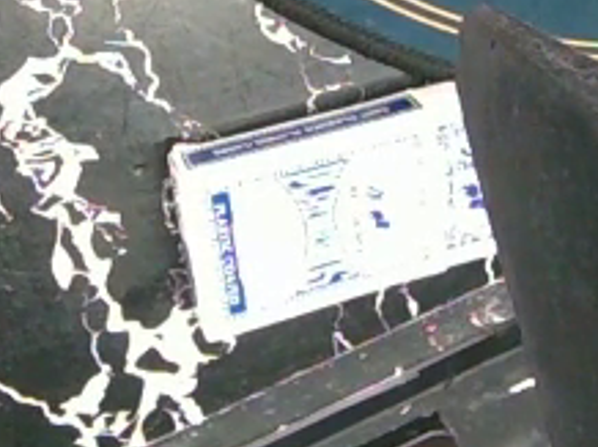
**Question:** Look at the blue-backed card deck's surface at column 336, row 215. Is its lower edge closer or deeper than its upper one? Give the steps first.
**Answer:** Normal (right, down, forward): [0.35, 0.48, -0.80]
Result: Deeper

